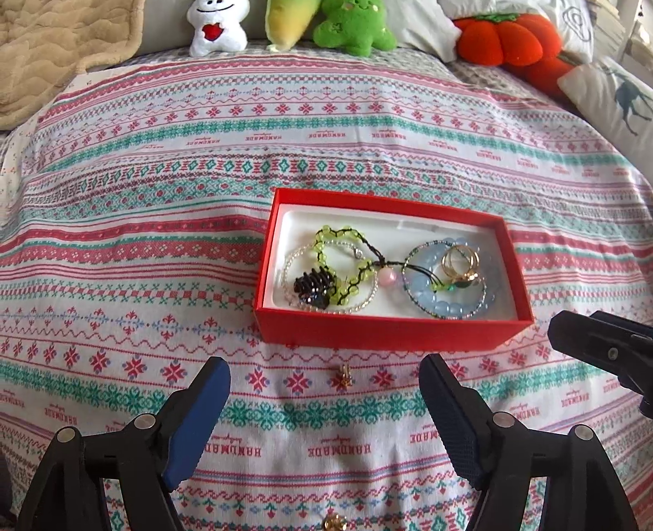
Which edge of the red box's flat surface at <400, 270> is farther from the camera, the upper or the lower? upper
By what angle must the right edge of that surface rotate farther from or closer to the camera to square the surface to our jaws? turn it closer to the camera by 2°
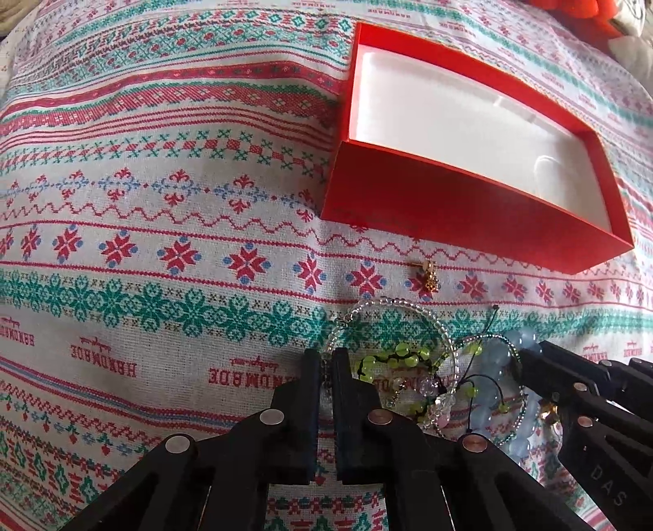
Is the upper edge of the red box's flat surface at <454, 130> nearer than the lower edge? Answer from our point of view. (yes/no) no
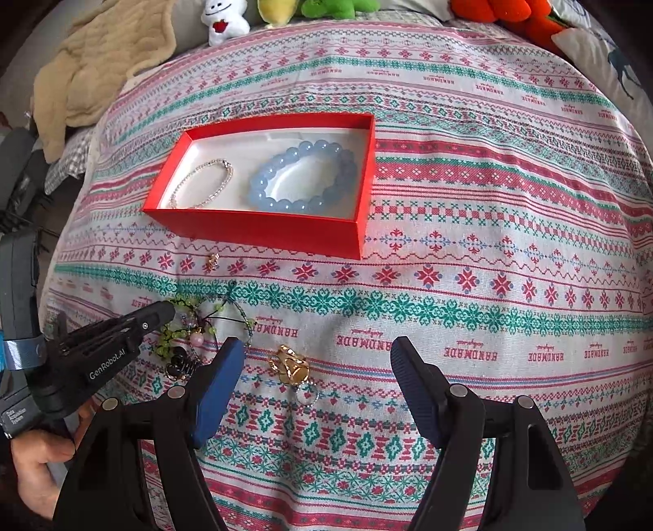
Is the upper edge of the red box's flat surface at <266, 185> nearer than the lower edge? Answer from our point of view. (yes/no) no
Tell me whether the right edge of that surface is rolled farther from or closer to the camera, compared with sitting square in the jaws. closer
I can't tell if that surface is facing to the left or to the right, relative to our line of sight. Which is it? left
